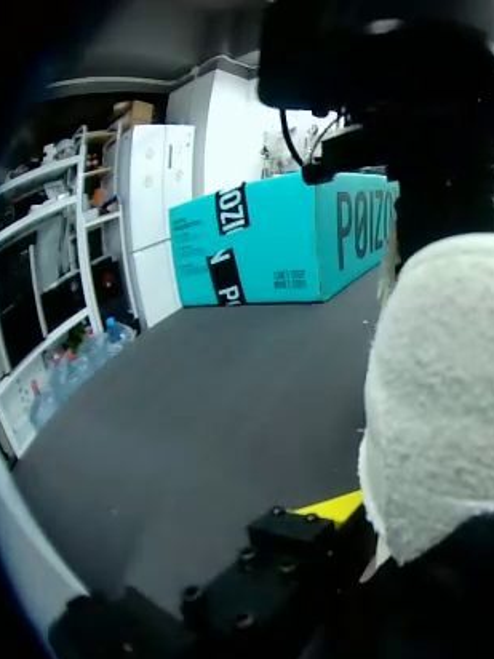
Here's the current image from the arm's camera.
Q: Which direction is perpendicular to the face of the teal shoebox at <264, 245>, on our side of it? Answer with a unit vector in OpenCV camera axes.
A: (-0.58, 0.41, -0.71)
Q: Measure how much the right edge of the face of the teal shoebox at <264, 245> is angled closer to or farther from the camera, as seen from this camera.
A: Closer to the camera by 35 deg.
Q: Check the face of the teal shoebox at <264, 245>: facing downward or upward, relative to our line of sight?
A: Downward.
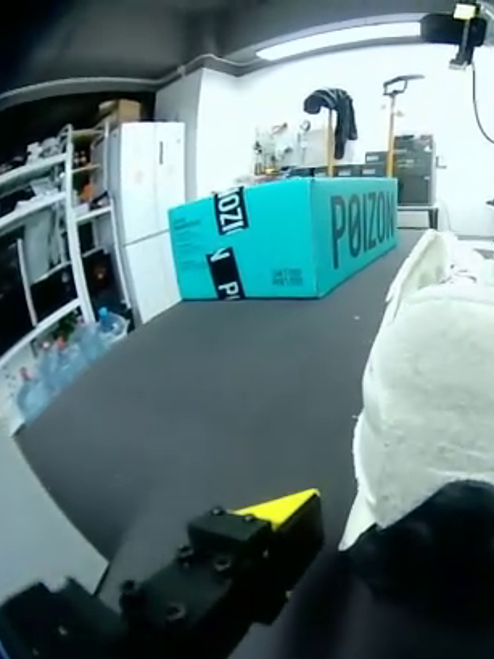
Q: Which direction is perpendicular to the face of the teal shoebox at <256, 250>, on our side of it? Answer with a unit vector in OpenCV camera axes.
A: (-0.57, 0.42, -0.71)
